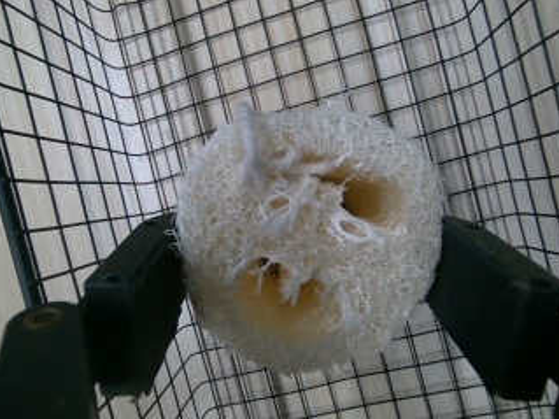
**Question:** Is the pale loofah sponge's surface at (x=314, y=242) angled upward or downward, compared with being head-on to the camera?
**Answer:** down

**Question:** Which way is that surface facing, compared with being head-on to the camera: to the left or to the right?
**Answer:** right

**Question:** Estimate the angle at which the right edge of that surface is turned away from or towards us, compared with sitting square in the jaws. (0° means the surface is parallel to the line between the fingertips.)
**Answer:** 2 degrees away

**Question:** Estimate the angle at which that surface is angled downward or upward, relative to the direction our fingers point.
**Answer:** 2 degrees up

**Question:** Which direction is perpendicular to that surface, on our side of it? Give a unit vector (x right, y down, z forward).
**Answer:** [0.08, 0.28, -0.96]

